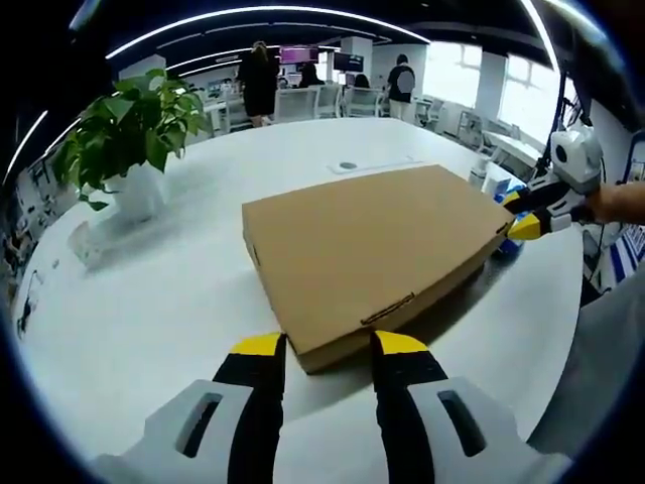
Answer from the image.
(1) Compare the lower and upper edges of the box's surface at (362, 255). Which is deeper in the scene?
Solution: the upper edge
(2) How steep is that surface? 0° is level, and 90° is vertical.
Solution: 1°
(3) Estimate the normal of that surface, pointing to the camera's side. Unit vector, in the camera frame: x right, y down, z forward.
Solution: (-0.01, -0.72, -0.70)
